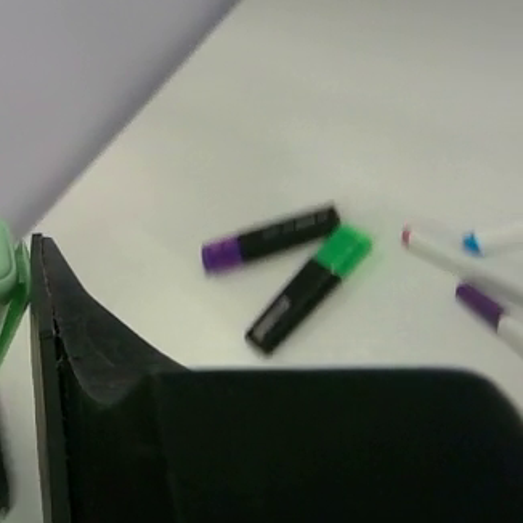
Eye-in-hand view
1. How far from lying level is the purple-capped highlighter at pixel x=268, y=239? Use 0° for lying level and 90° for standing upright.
3°
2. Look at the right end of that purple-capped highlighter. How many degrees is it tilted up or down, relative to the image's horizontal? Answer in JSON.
{"direction": "up", "degrees": 18}
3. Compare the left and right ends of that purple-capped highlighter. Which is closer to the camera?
Right
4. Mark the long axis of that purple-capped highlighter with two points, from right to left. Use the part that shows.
x=339, y=216 and x=201, y=261
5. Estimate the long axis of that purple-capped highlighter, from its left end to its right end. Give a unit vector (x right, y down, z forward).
[0.91, -0.32, -0.25]
